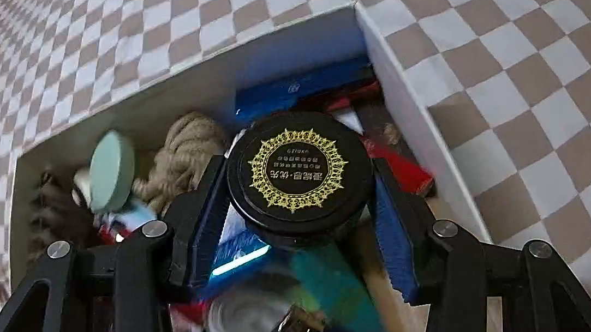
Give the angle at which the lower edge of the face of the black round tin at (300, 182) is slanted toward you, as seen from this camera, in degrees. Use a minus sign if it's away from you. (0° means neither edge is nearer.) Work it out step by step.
Normal (right, down, forward): x=0.05, y=-0.42, z=-0.90
Result: 22
